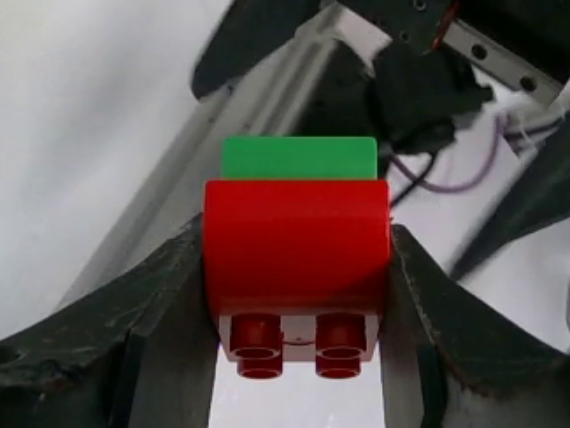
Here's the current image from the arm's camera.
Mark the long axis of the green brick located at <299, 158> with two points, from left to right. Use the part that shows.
<221, 158> and <376, 158>
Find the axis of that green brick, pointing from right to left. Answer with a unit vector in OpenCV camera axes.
x=-1.00, y=0.00, z=0.02
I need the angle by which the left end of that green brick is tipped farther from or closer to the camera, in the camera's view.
0 degrees
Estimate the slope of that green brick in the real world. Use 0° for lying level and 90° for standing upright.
45 degrees
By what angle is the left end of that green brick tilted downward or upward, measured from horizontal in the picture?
0 degrees
